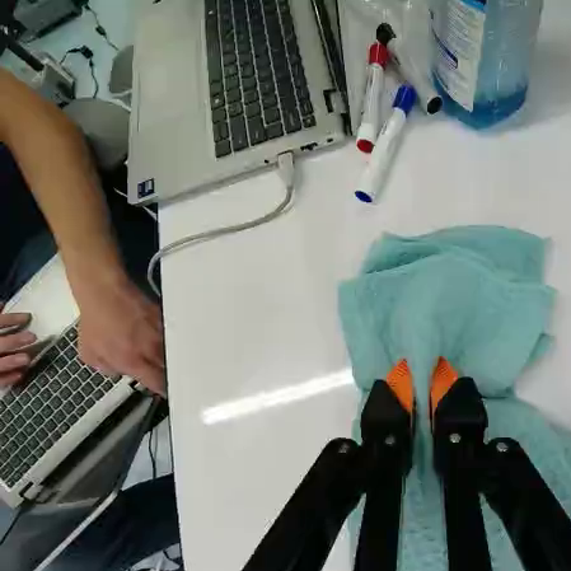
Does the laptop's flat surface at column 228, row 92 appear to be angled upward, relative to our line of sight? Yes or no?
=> yes
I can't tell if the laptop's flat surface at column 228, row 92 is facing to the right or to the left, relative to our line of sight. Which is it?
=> left
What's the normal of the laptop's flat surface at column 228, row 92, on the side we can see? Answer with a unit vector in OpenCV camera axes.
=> (-0.48, -0.33, -0.82)
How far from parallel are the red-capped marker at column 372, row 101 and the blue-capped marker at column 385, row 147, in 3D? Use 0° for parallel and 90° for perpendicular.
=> 16°
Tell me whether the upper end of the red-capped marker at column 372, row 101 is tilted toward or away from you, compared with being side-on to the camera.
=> away
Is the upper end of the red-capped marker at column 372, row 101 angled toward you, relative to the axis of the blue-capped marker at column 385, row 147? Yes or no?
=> no
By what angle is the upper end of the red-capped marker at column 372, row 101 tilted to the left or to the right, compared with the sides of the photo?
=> right by 7°
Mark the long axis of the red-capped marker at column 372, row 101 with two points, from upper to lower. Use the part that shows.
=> column 379, row 42 and column 366, row 152
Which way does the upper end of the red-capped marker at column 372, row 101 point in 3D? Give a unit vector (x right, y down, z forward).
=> (0.17, -0.94, 0.30)
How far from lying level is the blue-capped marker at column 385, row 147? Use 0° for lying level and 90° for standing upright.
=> 2°
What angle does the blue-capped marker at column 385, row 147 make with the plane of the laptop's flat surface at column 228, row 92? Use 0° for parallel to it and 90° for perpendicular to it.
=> 1°
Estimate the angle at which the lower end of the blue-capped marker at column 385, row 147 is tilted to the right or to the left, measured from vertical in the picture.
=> left by 23°
